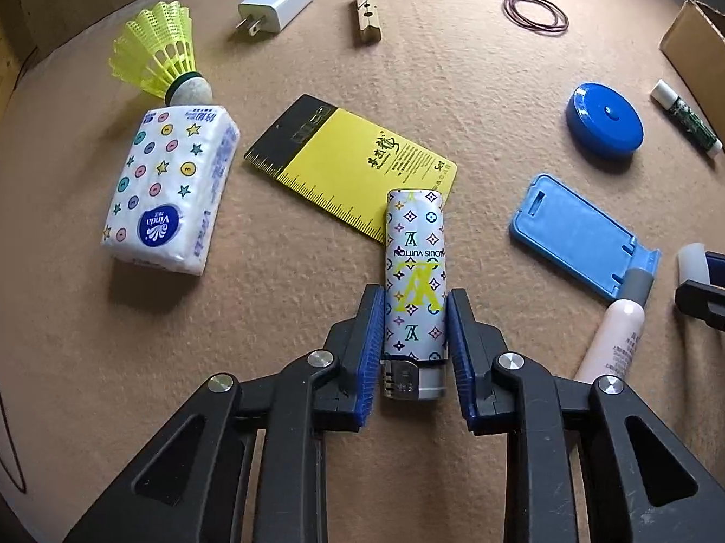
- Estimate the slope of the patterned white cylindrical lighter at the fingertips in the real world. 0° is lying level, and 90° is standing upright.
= 2 degrees.
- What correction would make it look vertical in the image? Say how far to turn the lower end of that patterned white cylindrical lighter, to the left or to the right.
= Turn it right by 1 degree.
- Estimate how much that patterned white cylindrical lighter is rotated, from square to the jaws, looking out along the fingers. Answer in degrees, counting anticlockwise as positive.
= -1
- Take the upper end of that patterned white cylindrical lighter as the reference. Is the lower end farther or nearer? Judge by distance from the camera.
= Nearer.
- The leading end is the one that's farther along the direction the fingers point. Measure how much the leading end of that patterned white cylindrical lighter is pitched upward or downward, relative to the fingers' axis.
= Up by 49 degrees.
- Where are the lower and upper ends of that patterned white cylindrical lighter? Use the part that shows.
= [414, 399] and [416, 189]
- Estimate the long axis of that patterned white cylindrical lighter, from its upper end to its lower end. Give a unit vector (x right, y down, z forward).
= x=-0.06, y=0.97, z=-0.24
